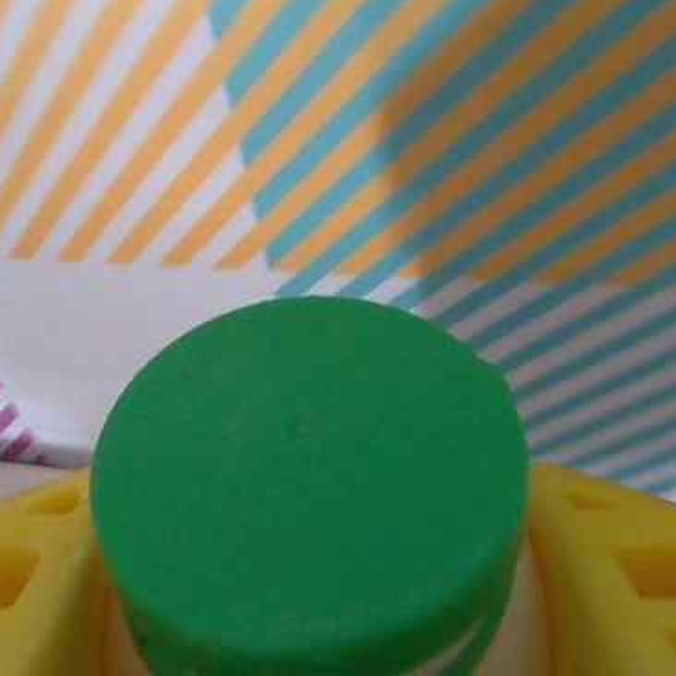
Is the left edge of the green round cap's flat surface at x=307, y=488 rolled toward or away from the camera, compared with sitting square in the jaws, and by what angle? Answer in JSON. {"direction": "away", "degrees": 1}
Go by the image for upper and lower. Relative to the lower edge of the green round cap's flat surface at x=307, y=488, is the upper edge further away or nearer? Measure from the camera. further away
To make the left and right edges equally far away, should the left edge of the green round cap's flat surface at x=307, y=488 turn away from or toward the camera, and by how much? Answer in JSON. {"turn": "toward", "degrees": 2}
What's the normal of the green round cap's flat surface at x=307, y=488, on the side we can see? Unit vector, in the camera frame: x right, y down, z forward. x=-0.01, y=-0.69, z=-0.73
